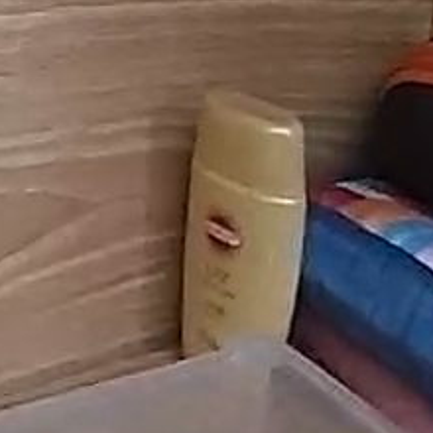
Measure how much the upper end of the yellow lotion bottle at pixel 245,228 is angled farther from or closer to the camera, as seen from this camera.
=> 20° closer to the camera
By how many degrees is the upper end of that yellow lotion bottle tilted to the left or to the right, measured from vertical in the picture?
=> 5° to the right
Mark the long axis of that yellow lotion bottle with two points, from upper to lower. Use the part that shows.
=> 254,93 and 231,364
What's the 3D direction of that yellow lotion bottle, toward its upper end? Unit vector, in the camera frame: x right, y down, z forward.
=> x=0.12, y=-0.93, z=-0.34
